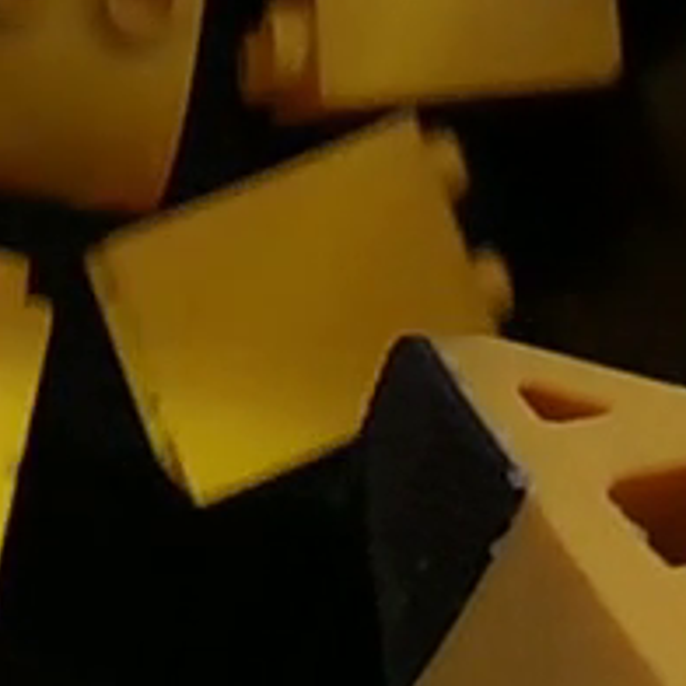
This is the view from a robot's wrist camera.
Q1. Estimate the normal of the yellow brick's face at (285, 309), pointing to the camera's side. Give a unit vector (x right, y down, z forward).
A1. (0.26, 0.07, -0.96)

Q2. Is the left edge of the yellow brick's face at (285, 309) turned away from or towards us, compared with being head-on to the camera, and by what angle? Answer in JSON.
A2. {"direction": "towards", "degrees": 13}

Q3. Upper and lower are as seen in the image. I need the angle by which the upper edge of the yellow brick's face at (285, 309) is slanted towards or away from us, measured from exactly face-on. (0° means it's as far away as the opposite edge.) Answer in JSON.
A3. {"direction": "towards", "degrees": 3}

